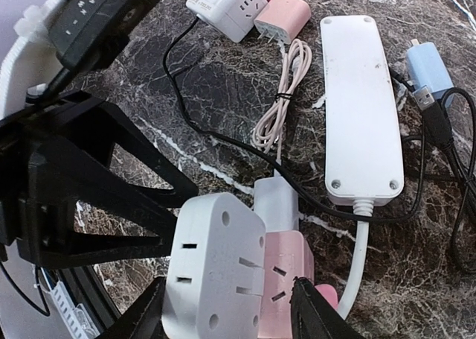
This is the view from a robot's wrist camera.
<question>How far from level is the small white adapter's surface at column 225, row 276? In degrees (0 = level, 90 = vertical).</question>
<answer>78 deg.</answer>
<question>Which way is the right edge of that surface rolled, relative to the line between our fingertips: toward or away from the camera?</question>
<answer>Away.</answer>
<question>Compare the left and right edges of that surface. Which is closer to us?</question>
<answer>Left.</answer>
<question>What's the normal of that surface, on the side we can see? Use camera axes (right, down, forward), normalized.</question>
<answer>[0.84, -0.20, -0.50]</answer>
